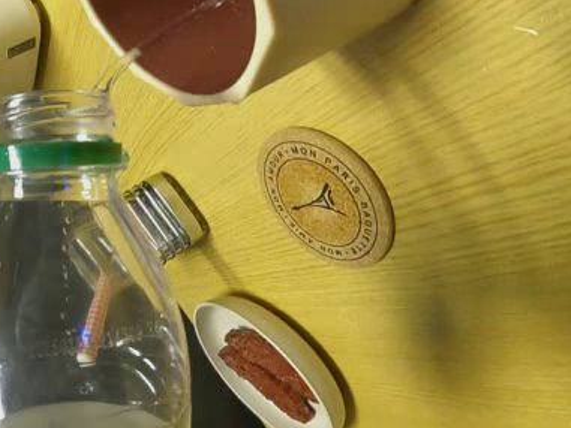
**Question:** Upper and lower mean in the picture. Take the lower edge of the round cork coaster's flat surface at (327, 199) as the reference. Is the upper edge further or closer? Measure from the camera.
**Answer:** closer

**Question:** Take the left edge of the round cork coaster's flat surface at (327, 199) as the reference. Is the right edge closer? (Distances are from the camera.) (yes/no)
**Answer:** yes

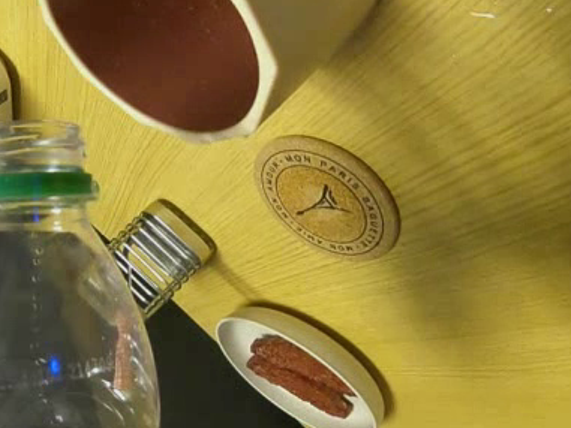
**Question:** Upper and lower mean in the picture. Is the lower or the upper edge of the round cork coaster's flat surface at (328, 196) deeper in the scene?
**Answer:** lower

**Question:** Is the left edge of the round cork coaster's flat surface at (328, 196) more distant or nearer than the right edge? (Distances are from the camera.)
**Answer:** more distant

